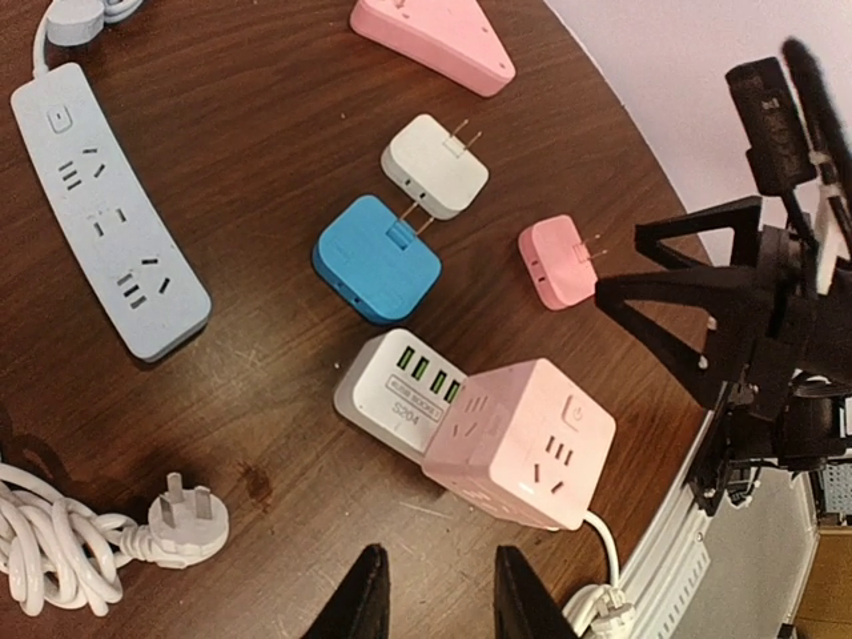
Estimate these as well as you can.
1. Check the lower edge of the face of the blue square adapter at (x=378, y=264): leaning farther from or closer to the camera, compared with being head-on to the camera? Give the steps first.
Normal (right, down, forward): (0.46, -0.21, -0.86)
Result: closer
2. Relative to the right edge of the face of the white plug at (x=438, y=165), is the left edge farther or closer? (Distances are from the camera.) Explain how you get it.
Normal (right, down, forward): (0.46, -0.21, -0.86)
Result: closer
